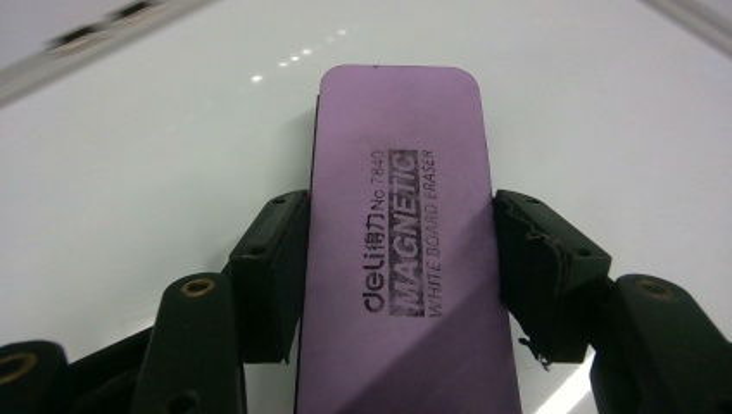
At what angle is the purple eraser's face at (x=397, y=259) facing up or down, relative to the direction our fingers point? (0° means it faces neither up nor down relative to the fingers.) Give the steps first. Normal (right, down, forward): (0.02, -0.40, -0.92)
Fingers: (0.00, -0.30, 0.95)
Result: Up by 41°
